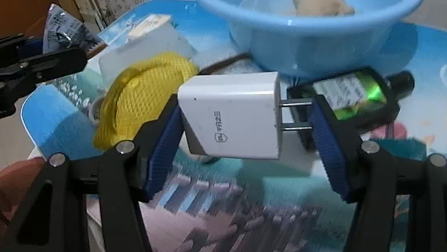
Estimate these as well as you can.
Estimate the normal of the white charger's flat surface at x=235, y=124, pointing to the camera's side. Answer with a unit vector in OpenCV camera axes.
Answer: [-0.29, 0.50, -0.82]
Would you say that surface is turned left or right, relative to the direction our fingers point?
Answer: left
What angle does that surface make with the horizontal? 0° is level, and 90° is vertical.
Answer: 65°
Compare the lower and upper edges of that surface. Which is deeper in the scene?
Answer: the lower edge
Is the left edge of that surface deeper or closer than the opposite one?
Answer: deeper
